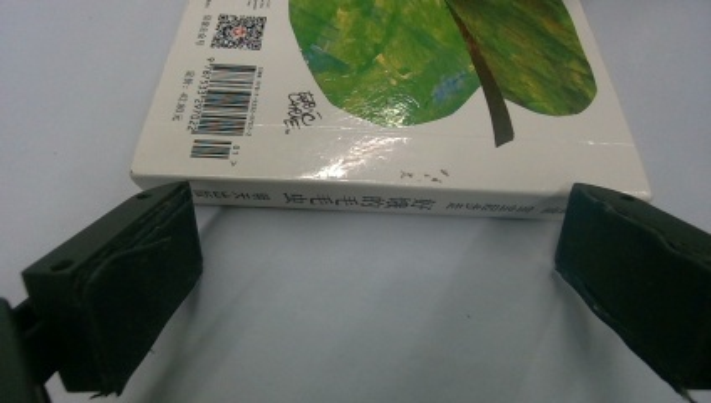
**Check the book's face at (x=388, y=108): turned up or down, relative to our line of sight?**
up

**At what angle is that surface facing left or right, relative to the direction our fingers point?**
3° right

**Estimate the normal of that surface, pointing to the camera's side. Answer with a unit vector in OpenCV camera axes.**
x=0.04, y=-0.40, z=-0.92

